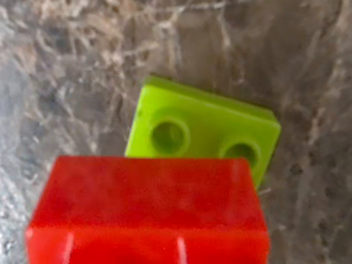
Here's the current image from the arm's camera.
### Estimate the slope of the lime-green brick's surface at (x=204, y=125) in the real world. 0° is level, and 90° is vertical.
2 degrees

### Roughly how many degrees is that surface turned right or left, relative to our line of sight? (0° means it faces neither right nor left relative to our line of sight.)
right by 5 degrees

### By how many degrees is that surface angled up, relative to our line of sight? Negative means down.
-17

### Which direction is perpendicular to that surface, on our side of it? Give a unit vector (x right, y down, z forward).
(0.03, 0.31, -0.95)

